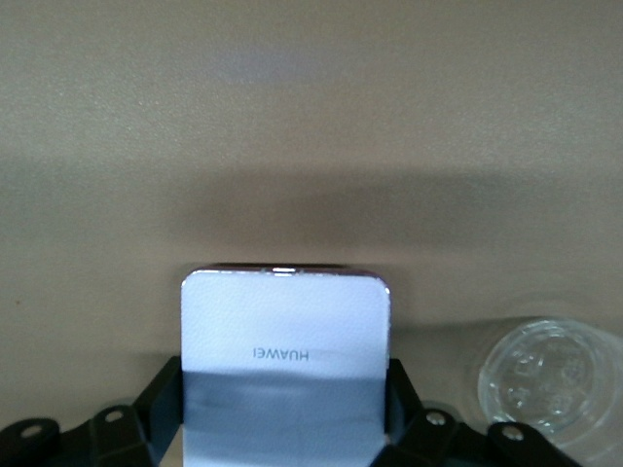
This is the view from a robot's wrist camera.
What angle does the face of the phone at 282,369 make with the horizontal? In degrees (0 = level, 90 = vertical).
10°
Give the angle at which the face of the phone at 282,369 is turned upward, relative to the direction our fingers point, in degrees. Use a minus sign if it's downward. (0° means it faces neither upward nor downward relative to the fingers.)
4
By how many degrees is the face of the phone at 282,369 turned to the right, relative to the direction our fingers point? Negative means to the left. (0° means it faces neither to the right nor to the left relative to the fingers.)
-4
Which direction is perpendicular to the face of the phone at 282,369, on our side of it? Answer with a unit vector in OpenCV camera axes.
(-0.06, 0.04, -1.00)
